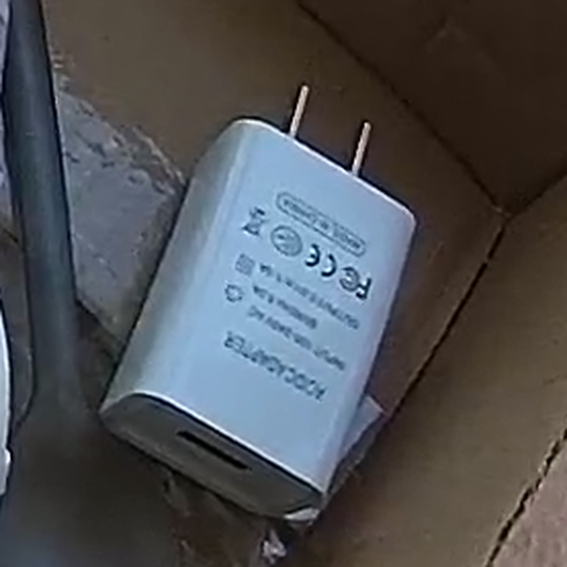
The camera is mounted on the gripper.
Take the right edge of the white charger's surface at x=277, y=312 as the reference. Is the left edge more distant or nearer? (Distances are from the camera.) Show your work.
Normal (right, down, forward): (0.42, -0.29, -0.86)
Result: nearer

